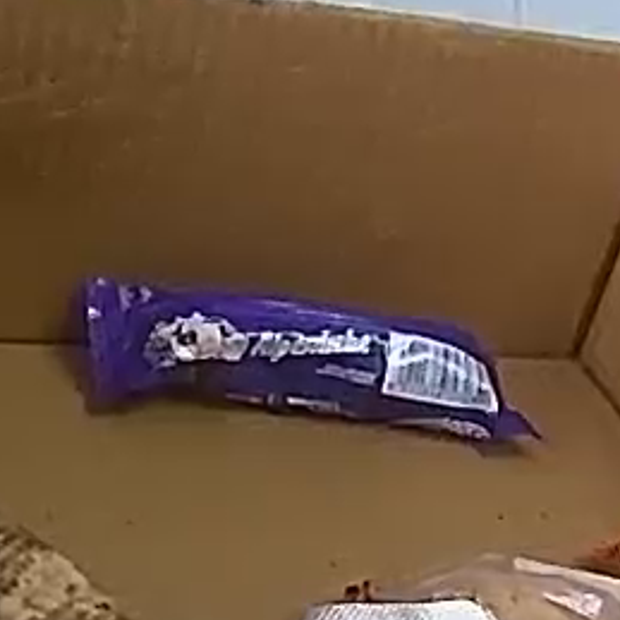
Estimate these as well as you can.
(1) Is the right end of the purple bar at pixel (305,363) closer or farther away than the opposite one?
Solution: farther away
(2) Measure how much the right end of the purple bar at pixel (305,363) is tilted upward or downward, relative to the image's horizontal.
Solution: 7 deg downward
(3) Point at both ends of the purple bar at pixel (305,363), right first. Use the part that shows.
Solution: (535,394) and (74,334)
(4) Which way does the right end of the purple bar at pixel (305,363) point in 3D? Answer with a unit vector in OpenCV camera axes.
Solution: x=0.97, y=0.13, z=0.19
